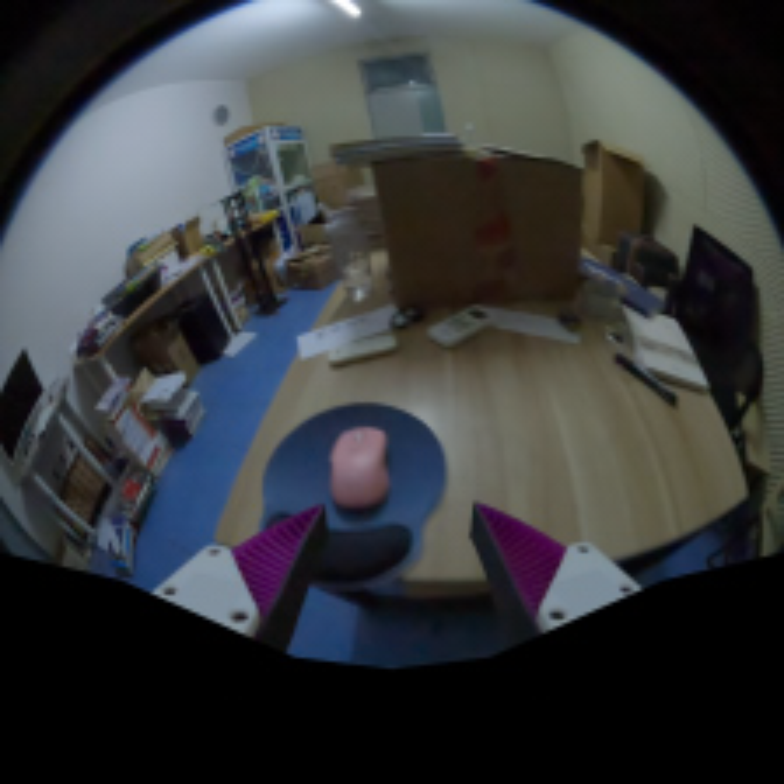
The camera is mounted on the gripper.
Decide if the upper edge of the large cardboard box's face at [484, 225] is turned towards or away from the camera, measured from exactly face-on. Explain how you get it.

Normal (right, down, forward): [0.01, 0.68, -0.73]
Result: Towards

